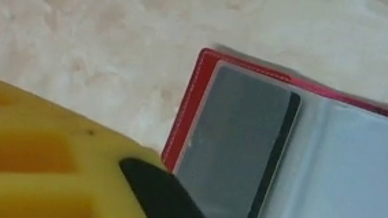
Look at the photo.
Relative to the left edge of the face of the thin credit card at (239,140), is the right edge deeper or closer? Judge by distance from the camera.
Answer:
closer
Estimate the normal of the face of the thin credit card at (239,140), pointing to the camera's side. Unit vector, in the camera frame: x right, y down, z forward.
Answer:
[-0.59, -0.31, -0.74]
